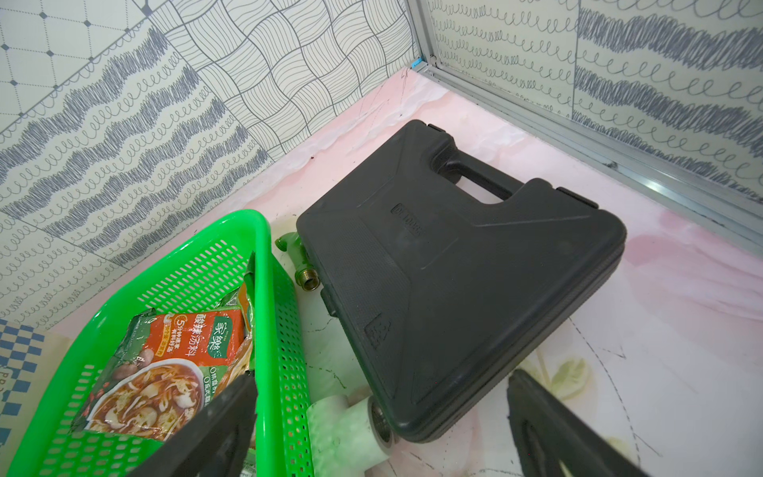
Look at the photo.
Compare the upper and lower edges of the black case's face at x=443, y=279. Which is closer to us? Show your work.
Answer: Normal (right, down, forward): [-0.39, -0.54, -0.75]
Result: Lower
